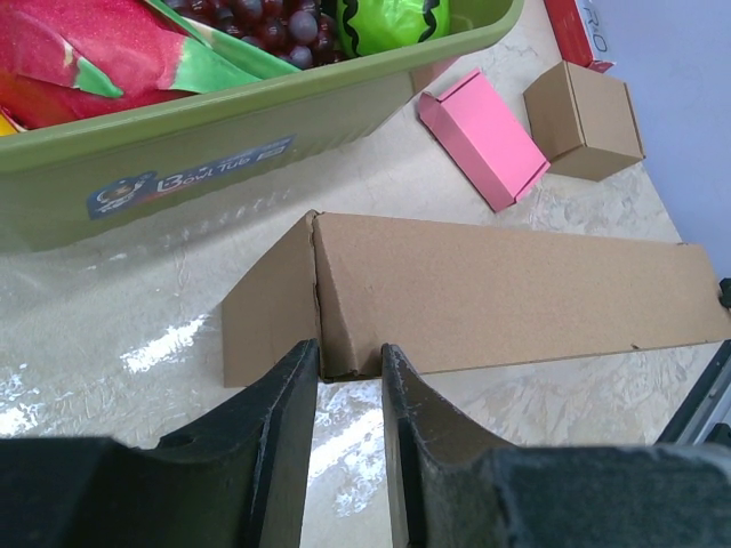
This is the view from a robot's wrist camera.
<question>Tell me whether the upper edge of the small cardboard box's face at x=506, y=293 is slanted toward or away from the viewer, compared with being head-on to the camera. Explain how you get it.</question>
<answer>Normal (right, down, forward): [0.43, -0.35, -0.83]
Result: away from the viewer</answer>
